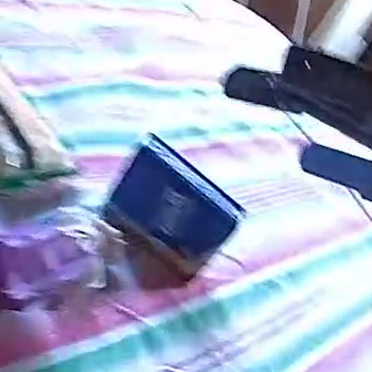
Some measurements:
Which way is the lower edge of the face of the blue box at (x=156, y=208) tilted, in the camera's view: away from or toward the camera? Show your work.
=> Normal (right, down, forward): x=-0.33, y=0.36, z=-0.87
Result: Away from the camera
